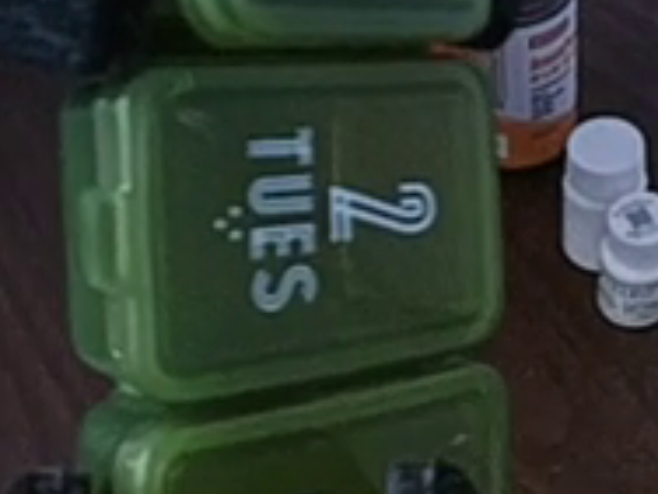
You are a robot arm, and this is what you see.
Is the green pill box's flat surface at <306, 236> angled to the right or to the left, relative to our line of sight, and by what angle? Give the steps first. Normal (right, down, forward): (0.60, 0.07, -0.79)
Result: to the right by 36°
